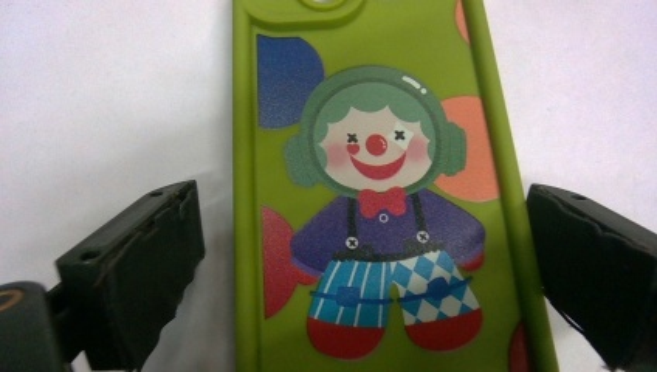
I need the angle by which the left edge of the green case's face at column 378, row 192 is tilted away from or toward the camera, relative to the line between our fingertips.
0 deg
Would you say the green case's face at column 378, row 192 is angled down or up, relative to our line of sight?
Up
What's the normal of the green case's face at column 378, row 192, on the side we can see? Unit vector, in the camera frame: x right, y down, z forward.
(-0.01, -0.21, -0.98)
